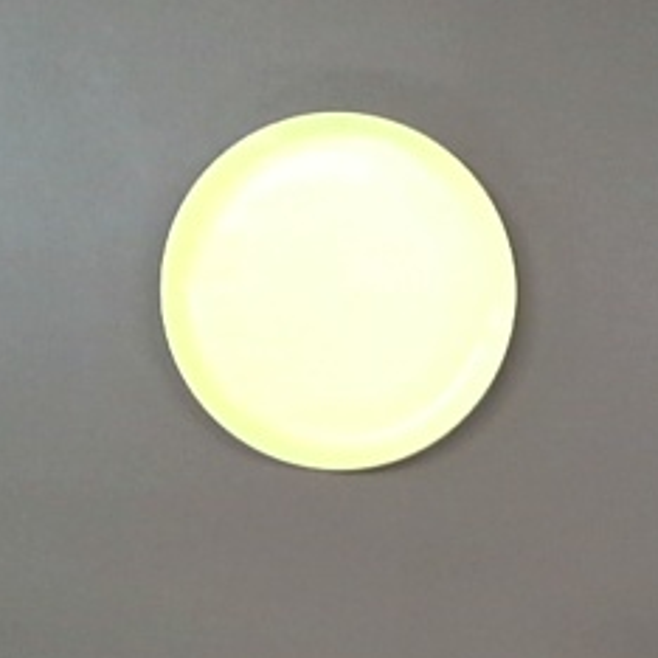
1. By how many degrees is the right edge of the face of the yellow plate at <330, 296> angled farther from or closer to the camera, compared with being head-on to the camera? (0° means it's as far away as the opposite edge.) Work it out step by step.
Normal (right, down, forward): (-0.12, -0.01, -0.99)
Result: 7° closer
